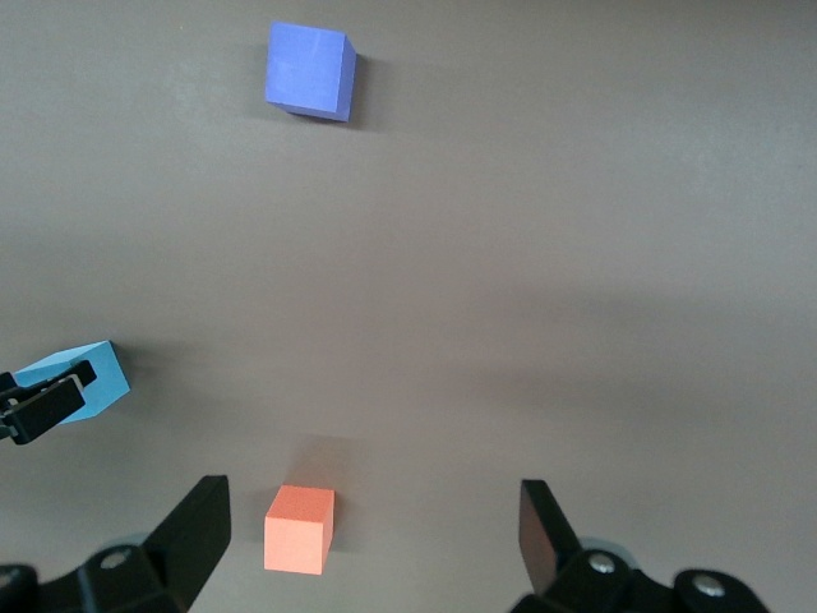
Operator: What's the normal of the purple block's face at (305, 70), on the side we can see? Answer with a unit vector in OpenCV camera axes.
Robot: x=0.00, y=0.27, z=-0.96
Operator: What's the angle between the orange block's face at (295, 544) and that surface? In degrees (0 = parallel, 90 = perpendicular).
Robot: 4 deg.
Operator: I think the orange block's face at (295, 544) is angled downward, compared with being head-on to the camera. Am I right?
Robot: Yes.
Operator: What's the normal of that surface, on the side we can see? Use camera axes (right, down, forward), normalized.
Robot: x=-0.04, y=0.22, z=-0.98
